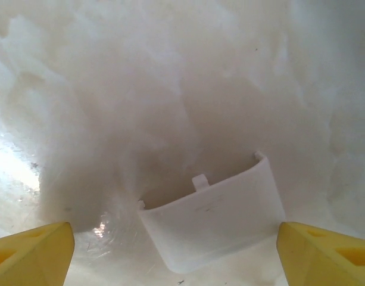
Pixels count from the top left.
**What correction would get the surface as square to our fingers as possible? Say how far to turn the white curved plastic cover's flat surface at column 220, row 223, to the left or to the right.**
turn it to the left by 5°

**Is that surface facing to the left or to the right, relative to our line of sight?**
to the right

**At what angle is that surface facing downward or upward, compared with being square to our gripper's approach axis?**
upward by 11°

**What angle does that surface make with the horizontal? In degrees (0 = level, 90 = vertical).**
1°

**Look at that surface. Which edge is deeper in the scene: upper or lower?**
the lower edge

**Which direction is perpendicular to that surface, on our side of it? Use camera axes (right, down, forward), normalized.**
x=0.12, y=0.24, z=-0.96

